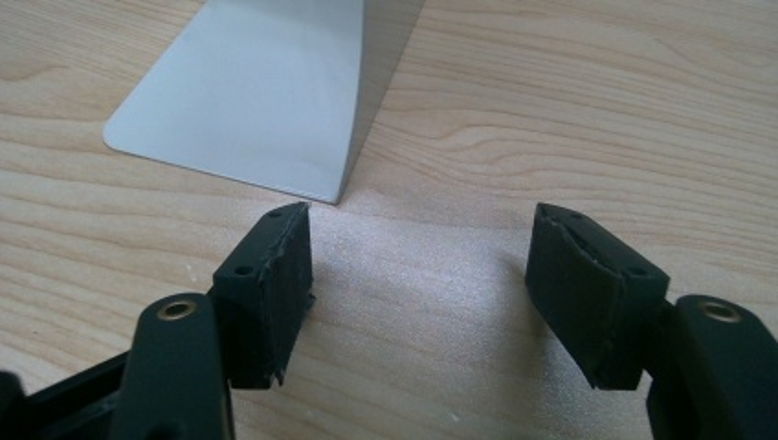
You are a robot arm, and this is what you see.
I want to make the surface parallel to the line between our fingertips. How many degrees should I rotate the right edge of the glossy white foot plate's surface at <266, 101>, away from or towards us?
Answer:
0 deg.
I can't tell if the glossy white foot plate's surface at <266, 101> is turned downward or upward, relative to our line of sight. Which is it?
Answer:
Upward.
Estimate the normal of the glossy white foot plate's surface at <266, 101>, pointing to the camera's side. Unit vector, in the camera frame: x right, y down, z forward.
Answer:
(0.00, -0.48, -0.88)
